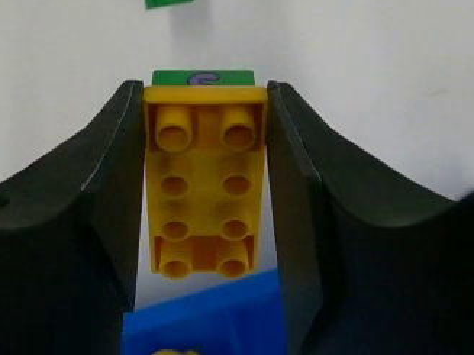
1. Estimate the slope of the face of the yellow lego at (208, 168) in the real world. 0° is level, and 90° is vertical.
52°.
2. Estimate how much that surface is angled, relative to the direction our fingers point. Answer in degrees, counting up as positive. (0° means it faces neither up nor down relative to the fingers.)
28
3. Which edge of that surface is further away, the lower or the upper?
The lower edge.
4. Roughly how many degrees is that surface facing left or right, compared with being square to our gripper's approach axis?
4° right.
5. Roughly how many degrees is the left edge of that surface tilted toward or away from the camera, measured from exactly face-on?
4° toward the camera.
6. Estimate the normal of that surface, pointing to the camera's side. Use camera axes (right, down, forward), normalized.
(0.10, 0.60, -0.79)
